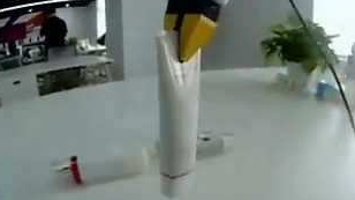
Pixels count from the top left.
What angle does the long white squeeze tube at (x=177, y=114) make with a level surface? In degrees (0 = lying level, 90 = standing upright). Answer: 89°.
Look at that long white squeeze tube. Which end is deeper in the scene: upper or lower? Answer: Lower.
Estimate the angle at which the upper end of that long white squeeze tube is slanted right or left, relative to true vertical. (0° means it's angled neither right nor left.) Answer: 0°.
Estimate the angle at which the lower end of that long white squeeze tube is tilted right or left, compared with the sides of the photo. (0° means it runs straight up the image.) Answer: Right by 1°.
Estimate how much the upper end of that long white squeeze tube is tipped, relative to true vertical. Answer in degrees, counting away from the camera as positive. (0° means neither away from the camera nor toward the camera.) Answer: 1
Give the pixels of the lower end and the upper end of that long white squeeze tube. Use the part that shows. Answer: (x=178, y=197) and (x=175, y=31)
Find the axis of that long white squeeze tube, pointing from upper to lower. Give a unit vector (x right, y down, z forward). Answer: [0.02, 0.97, 0.25]
